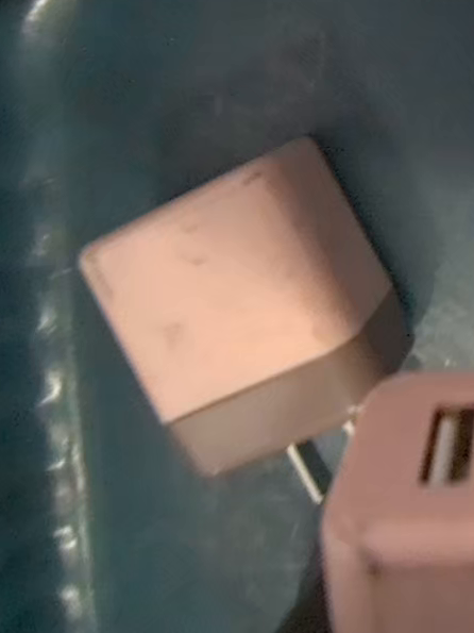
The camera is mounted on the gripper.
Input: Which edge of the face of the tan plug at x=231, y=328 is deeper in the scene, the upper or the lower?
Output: The lower edge.
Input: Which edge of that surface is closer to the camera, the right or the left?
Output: The right edge.
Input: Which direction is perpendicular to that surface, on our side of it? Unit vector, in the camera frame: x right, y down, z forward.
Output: (-0.40, 0.40, -0.82)
